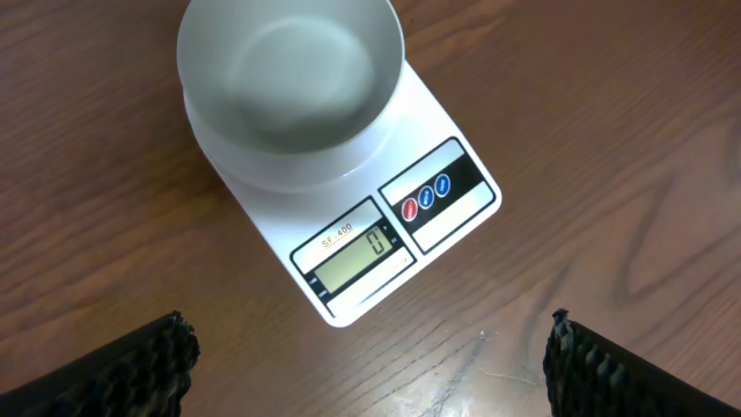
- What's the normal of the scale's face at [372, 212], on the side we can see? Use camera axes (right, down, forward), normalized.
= x=0.12, y=-0.05, z=-0.99
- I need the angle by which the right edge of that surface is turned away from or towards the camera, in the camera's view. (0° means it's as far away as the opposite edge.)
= away from the camera by 7 deg
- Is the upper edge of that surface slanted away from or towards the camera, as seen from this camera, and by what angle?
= away from the camera by 3 deg
